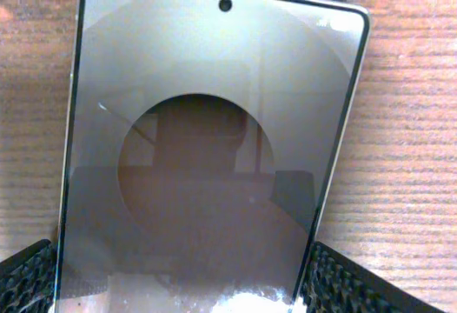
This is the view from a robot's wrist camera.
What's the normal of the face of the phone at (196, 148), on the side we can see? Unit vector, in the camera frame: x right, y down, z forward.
[0.17, 0.19, -0.97]
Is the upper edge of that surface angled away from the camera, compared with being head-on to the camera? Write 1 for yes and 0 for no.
0
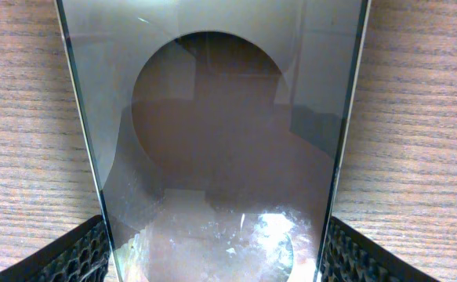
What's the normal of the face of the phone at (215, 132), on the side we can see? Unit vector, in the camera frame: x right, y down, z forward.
[0.04, 0.35, -0.94]
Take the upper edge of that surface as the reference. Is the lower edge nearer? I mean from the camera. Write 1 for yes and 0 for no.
0
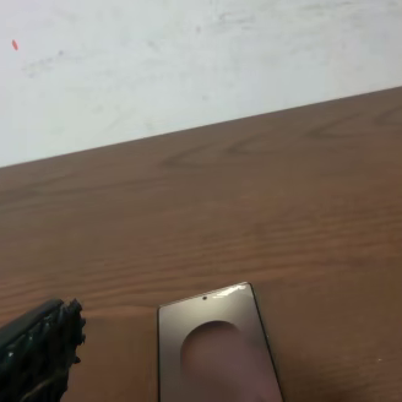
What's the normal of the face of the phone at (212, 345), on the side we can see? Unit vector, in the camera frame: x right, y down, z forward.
[-0.20, -0.80, -0.56]
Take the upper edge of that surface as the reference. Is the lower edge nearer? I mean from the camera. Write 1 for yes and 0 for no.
1
